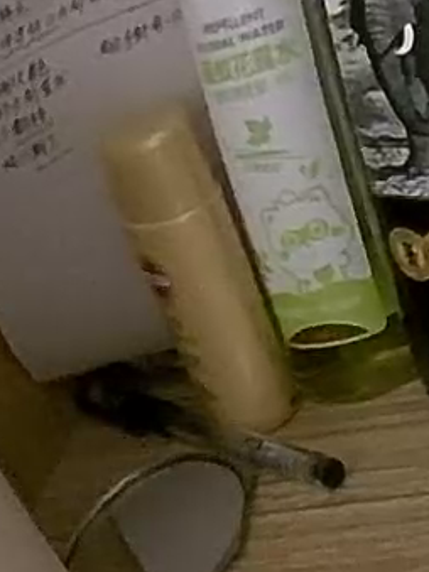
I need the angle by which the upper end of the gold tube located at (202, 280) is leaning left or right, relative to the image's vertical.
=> Left by 22 degrees
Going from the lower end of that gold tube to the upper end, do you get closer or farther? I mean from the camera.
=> Closer
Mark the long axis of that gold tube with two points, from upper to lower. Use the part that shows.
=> (144, 116) and (272, 440)
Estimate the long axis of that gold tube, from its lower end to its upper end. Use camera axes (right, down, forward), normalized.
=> (-0.40, -0.84, -0.38)
